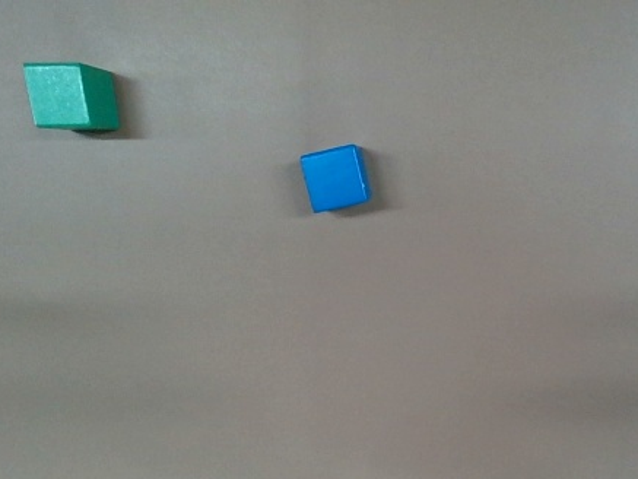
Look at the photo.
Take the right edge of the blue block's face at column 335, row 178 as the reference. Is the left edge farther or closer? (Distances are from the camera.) farther
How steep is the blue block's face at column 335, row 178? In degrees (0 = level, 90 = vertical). 2 degrees
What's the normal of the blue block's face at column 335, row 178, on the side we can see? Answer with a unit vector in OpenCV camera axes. (-0.21, 0.09, -0.97)
